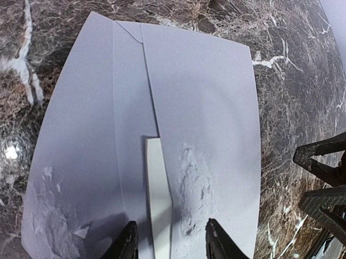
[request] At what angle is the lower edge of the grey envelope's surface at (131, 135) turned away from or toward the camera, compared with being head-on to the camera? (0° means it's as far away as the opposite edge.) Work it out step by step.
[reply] Normal (right, down, forward): (0.44, -0.04, -0.90)
Result: toward the camera by 1 degree
